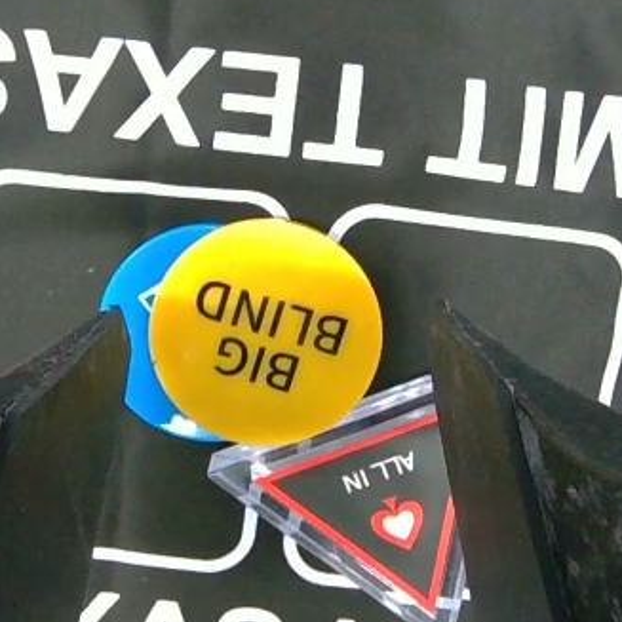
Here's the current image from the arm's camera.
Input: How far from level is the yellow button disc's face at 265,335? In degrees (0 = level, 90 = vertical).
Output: 2 deg.
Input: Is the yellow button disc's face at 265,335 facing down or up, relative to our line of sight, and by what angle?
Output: 17 deg down.
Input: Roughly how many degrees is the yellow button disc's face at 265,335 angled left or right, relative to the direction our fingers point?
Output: 3 deg right.
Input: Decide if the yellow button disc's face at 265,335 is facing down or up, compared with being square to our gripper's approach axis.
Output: Up.
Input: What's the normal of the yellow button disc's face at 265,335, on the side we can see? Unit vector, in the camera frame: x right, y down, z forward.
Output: [0.04, 0.26, -0.97]
